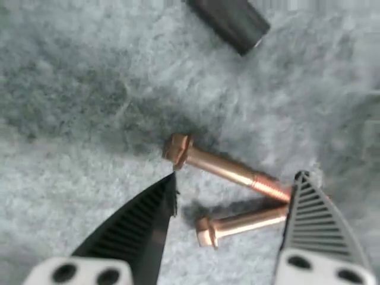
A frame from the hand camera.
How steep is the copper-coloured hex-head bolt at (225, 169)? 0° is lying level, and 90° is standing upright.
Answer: 4°
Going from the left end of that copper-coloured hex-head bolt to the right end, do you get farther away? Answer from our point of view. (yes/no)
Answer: yes
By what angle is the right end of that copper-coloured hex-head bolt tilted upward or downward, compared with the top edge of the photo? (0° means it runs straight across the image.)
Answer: down by 21°
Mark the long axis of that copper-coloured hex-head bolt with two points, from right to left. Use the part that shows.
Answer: (291, 195) and (164, 145)
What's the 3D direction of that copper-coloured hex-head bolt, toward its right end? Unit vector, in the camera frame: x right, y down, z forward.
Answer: x=0.91, y=0.37, z=0.21
